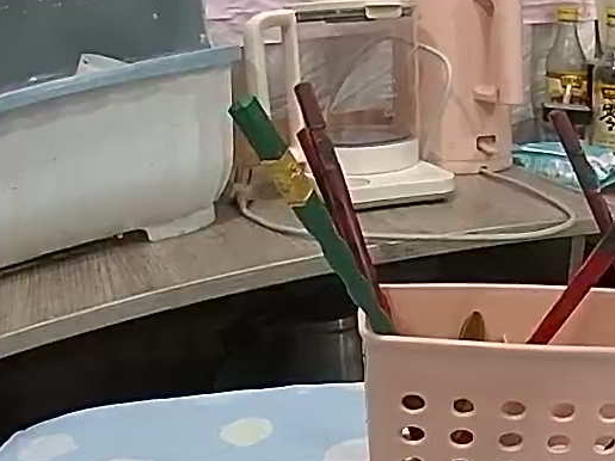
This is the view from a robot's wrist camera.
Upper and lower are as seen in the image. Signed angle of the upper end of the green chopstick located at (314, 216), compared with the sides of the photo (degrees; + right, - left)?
-32

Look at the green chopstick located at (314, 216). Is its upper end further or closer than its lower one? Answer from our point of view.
closer

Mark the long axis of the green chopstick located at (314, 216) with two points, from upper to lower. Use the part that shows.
(239, 99) and (387, 336)

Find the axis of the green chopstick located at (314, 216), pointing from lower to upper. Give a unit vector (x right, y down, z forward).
x=-0.44, y=-0.70, z=-0.56

